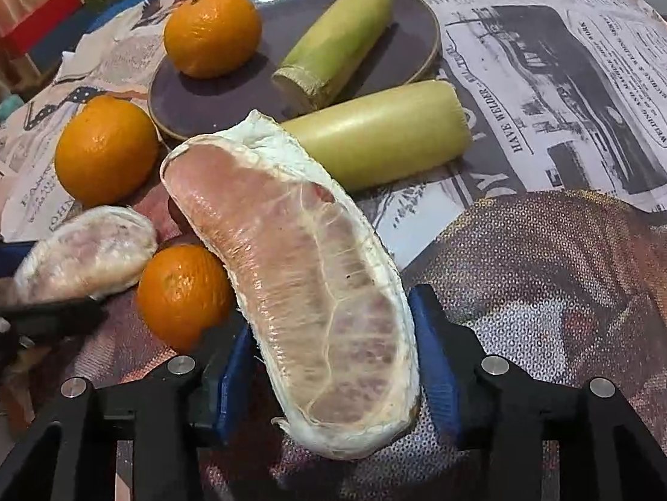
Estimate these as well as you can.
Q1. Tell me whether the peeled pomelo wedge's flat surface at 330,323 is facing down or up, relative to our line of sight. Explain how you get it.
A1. Normal (right, down, forward): x=0.19, y=-0.49, z=-0.85
Result: up

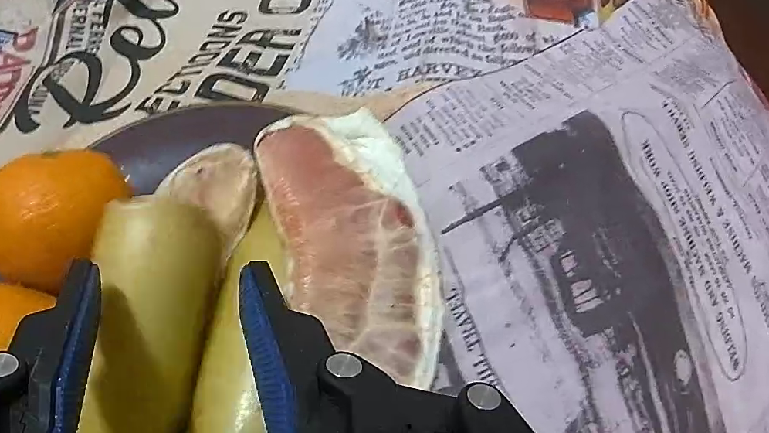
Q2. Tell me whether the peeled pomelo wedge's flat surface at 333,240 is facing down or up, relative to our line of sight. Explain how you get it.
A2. Normal (right, down, forward): x=0.25, y=-0.43, z=-0.87
Result: up

